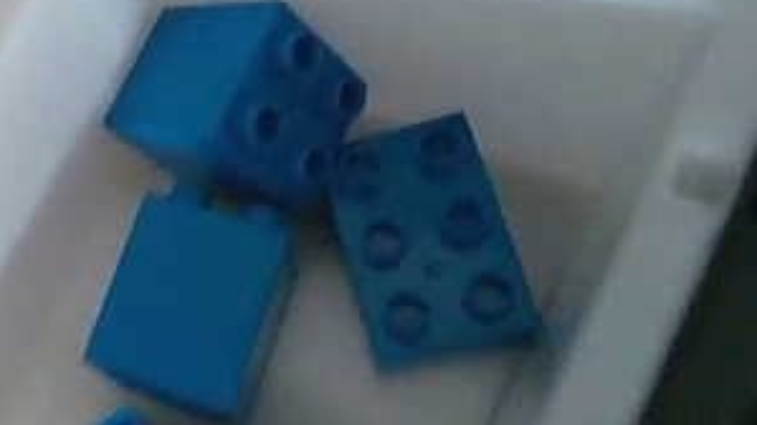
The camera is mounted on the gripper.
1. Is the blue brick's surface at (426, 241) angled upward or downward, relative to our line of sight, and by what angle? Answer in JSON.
{"direction": "up", "degrees": 14}
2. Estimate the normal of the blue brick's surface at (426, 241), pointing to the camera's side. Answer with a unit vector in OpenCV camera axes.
(0.03, -0.27, -0.96)
